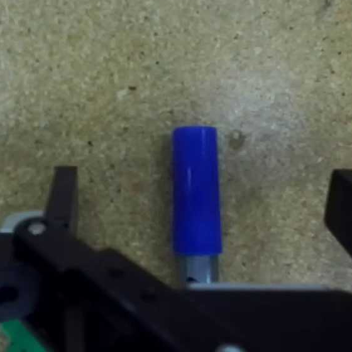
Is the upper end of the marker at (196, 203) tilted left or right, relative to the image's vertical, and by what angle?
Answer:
Left by 3 degrees
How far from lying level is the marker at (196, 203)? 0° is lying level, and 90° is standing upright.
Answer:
2 degrees
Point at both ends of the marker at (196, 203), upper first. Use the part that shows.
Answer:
(192, 126) and (201, 285)
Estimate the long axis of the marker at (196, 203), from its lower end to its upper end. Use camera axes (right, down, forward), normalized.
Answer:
x=-0.04, y=-1.00, z=0.01
